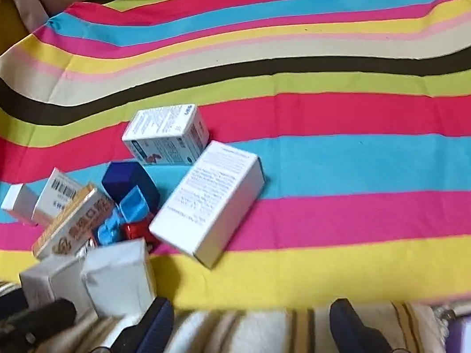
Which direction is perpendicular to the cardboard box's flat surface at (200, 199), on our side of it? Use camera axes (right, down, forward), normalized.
x=-0.23, y=-0.57, z=-0.79
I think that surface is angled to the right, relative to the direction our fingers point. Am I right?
No
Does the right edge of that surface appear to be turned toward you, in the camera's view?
Yes
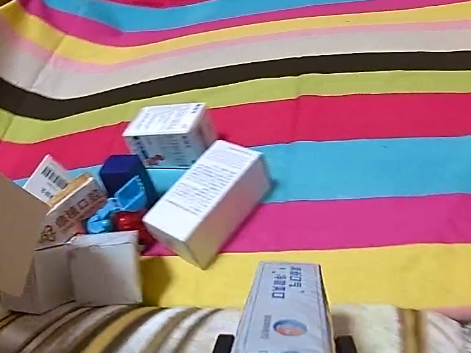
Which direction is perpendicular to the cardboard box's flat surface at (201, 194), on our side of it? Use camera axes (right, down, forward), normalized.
x=-0.28, y=-0.68, z=-0.68
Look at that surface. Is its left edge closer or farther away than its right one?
Farther away
